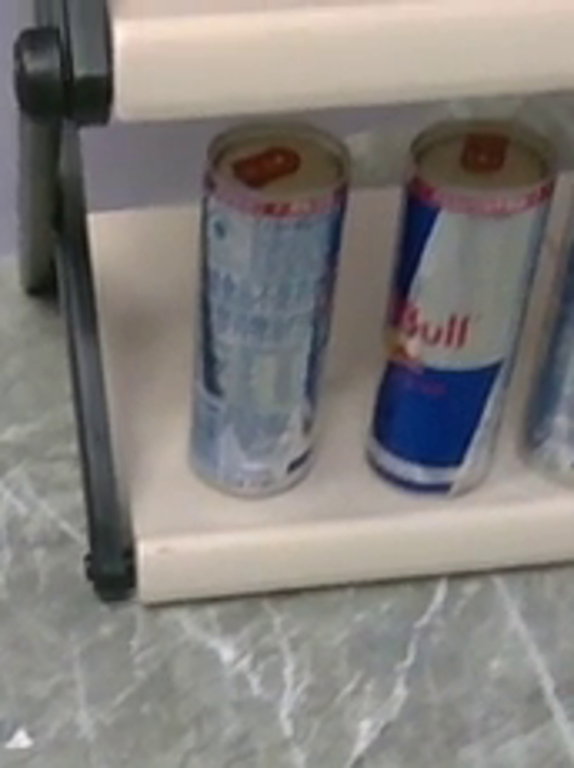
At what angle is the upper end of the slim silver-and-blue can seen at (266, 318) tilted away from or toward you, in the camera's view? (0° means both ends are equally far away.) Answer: 33 degrees toward me
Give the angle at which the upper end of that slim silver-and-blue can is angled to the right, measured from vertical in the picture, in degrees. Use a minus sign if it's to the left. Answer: 5
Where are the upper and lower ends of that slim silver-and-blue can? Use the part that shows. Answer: (282, 124) and (251, 496)
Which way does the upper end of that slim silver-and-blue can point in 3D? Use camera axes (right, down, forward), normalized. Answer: x=0.07, y=-0.82, z=-0.57
